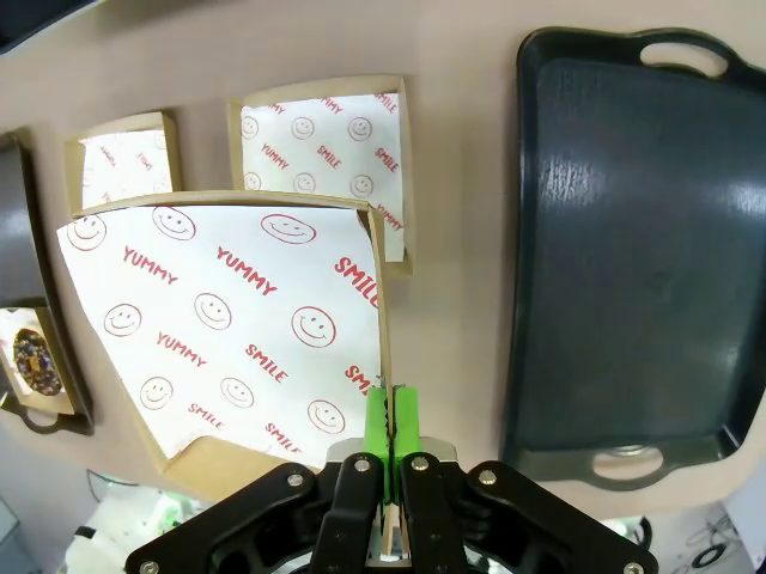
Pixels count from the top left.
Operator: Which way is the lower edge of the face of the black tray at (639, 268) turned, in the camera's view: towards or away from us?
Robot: Away from us
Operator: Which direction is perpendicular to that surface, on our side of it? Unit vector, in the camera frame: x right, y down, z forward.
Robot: (-0.12, 0.34, -0.93)
